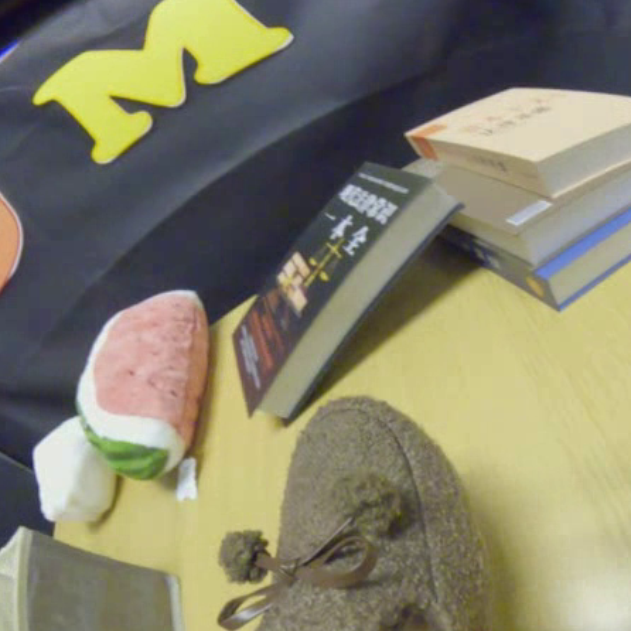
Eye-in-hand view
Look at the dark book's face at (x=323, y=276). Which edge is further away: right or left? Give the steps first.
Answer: Normal (right, down, forward): [-0.81, -0.37, -0.45]
Result: Left
